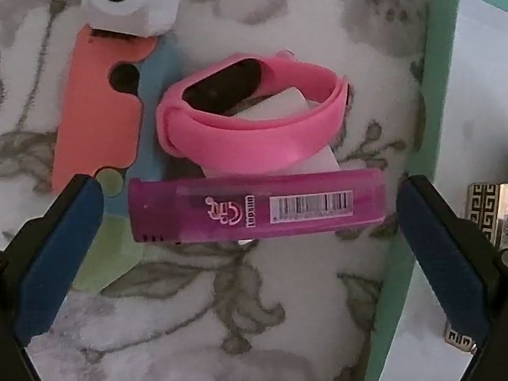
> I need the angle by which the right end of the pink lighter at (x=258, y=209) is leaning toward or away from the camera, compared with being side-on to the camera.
8° away
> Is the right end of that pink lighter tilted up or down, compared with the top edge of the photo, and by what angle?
5° up
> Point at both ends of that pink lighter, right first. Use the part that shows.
(x=386, y=192) and (x=129, y=215)
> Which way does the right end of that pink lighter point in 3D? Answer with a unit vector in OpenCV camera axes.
x=0.99, y=-0.08, z=0.13
